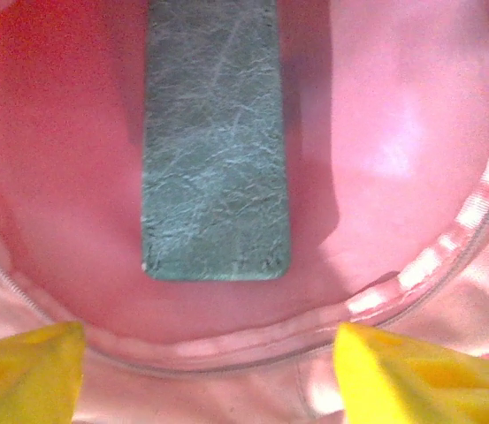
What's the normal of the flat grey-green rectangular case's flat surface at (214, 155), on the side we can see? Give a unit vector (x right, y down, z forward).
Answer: (-0.08, -0.25, -0.97)
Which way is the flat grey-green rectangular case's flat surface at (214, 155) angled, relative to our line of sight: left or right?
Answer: Left.
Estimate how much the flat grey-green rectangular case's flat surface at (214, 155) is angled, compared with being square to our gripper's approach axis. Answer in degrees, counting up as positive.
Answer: 41
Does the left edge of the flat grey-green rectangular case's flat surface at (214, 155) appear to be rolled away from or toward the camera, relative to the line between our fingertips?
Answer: Away from the camera.
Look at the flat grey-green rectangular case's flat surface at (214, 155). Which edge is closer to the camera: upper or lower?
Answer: The lower edge.
